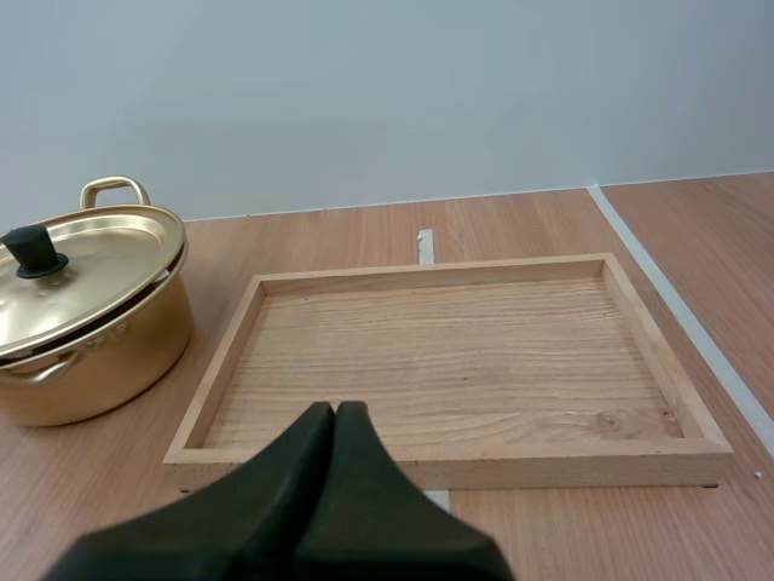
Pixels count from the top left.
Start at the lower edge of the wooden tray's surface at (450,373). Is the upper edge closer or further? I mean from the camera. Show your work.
Normal (right, down, forward): [-0.12, -0.79, -0.60]
Result: Further.
